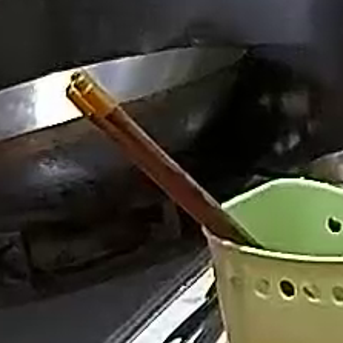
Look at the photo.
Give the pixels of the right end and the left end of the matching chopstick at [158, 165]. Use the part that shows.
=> [248, 254] and [69, 76]
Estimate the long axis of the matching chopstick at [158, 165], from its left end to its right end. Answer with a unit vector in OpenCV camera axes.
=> [0.67, 0.65, 0.36]
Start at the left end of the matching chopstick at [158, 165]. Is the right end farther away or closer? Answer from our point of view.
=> Farther away.
